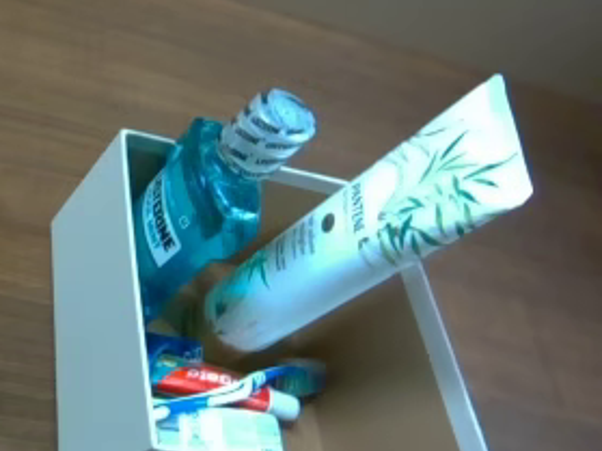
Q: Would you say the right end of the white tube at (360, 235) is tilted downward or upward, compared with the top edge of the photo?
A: up
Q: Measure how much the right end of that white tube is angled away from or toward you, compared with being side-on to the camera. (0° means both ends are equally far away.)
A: 32° toward
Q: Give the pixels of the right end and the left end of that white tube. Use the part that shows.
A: (543, 113) and (214, 333)
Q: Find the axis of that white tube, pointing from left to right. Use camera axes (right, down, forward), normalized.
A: [0.64, -0.54, -0.55]
